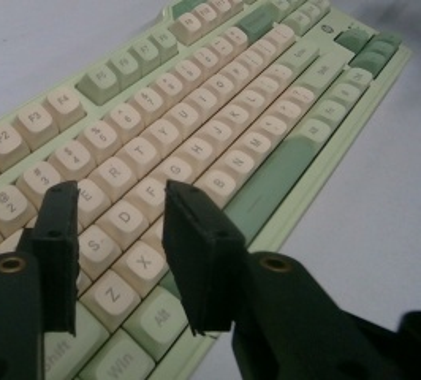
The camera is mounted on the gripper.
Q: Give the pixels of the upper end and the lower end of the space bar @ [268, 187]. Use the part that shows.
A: [308, 139] and [232, 231]
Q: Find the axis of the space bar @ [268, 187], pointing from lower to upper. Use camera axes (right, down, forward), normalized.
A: [0.51, -0.56, 0.65]
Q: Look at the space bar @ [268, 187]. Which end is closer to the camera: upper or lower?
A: The lower end
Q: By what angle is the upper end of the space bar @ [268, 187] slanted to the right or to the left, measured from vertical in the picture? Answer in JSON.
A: {"direction": "right", "degrees": 40}
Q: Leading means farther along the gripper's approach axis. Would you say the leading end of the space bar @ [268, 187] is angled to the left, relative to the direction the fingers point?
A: No
